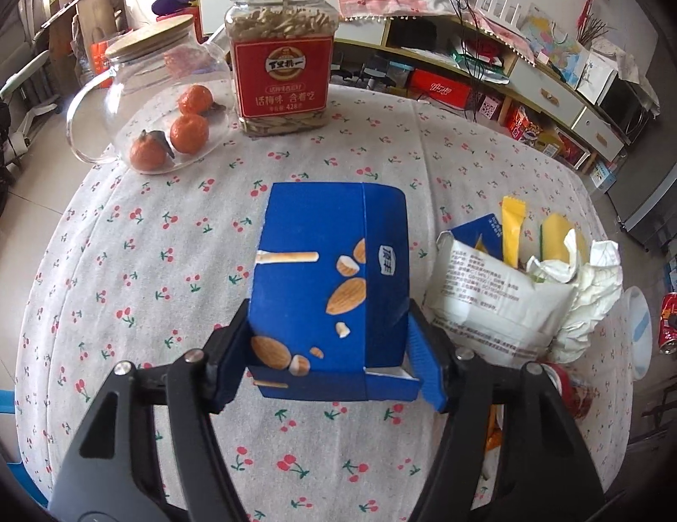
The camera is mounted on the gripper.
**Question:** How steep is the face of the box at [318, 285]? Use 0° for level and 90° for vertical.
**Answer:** 8 deg

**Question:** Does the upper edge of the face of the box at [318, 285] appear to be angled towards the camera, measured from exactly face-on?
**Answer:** no

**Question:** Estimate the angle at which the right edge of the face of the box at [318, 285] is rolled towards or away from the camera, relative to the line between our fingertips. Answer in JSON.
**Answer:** {"direction": "towards", "degrees": 3}

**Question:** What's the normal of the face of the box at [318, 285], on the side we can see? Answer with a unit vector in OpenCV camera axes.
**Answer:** [-0.01, -0.44, -0.90]

